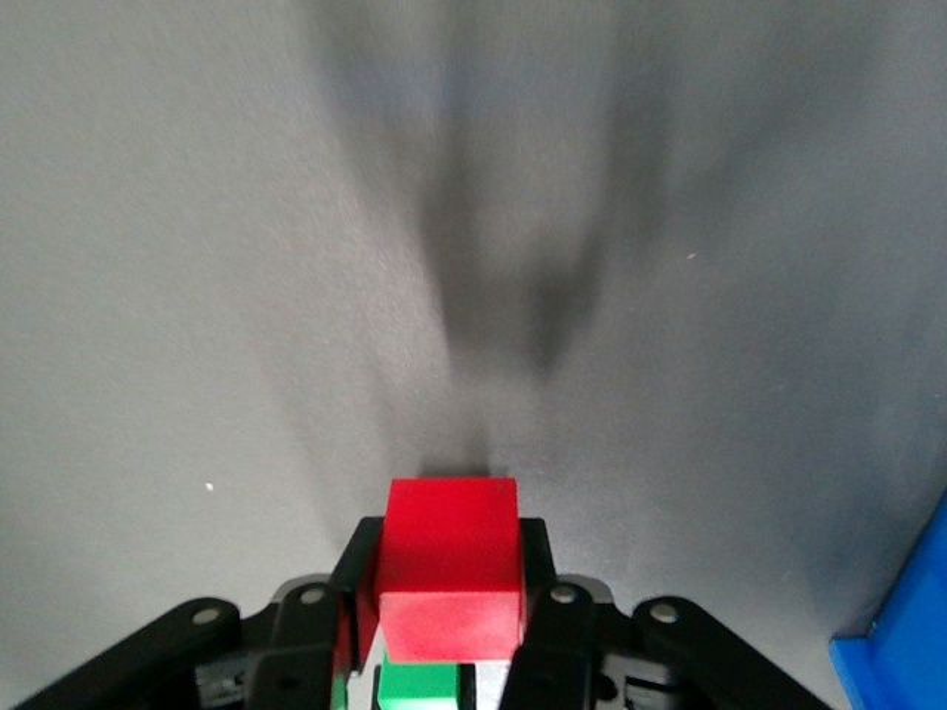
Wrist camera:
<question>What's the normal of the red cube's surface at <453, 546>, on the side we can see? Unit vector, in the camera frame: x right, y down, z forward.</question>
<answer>x=-0.06, y=-0.76, z=-0.65</answer>
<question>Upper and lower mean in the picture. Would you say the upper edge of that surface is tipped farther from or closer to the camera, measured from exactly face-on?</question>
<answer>Farther.</answer>
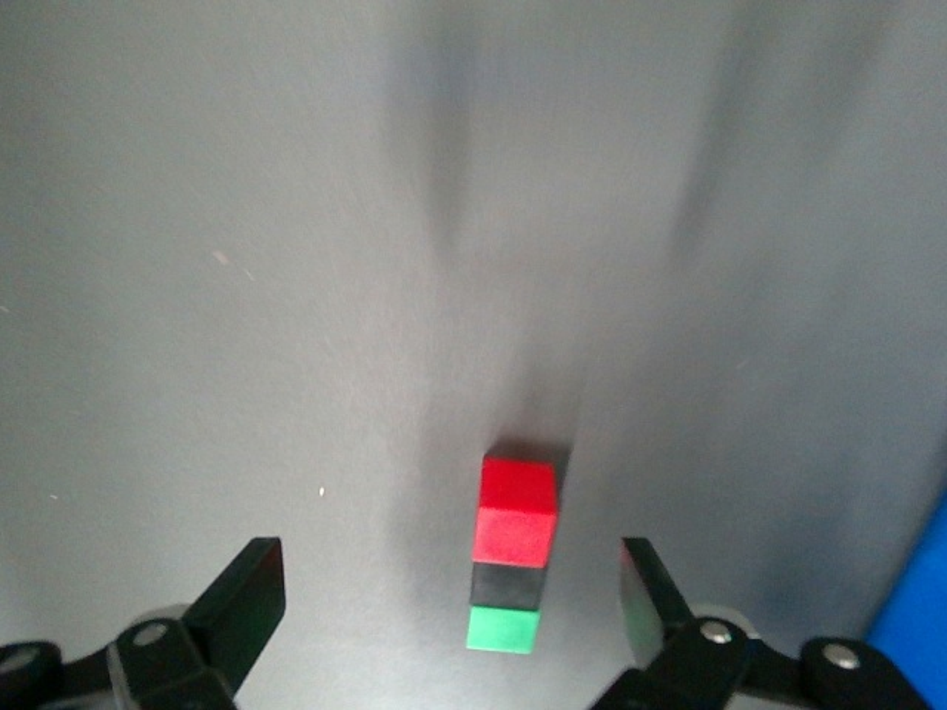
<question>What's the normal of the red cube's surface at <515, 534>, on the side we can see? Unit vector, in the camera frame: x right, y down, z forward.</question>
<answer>x=-0.09, y=0.40, z=-0.91</answer>
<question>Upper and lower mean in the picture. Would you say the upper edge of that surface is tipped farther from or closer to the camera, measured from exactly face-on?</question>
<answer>Closer.</answer>
